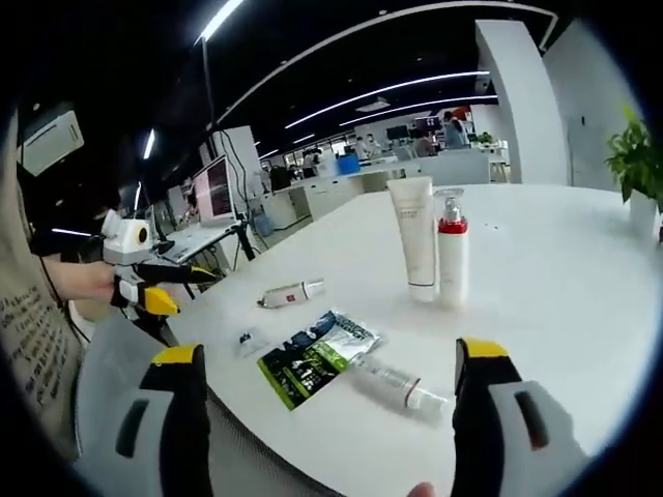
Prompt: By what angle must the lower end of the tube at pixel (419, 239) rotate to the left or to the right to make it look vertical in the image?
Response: Turn it 8 deg to the left

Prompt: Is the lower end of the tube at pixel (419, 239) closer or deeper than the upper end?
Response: Deeper

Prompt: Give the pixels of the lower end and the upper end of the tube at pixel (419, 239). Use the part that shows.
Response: (425, 302) and (407, 177)

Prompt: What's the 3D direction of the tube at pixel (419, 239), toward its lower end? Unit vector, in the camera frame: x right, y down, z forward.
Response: (0.27, 0.91, 0.31)

